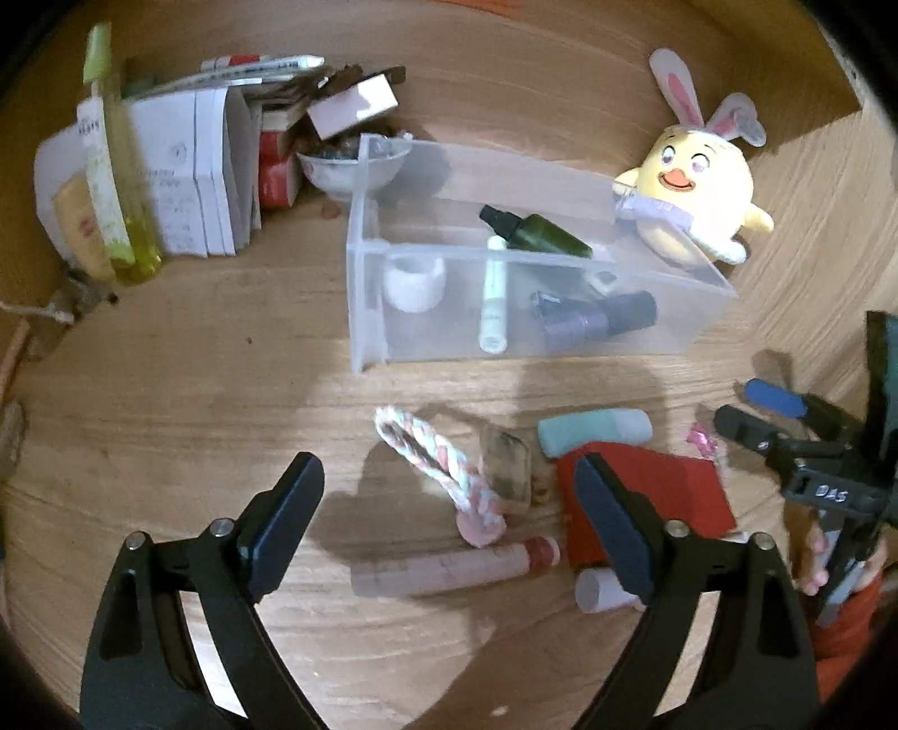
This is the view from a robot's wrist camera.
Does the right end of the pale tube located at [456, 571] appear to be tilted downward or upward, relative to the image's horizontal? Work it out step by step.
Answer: Ends: right [559, 549]; left [350, 580]
Result: upward
